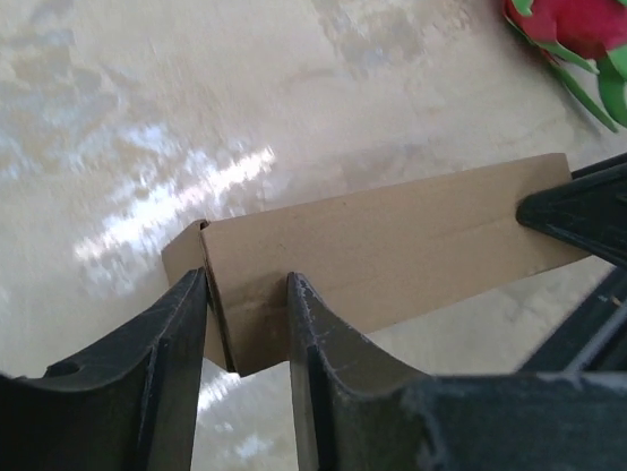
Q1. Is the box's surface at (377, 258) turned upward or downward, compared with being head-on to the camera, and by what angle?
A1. up by 5 deg

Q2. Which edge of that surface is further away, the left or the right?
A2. right

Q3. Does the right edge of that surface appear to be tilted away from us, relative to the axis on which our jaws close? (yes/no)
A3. yes

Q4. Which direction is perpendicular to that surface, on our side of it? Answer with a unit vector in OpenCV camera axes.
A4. x=0.44, y=-0.11, z=-0.89

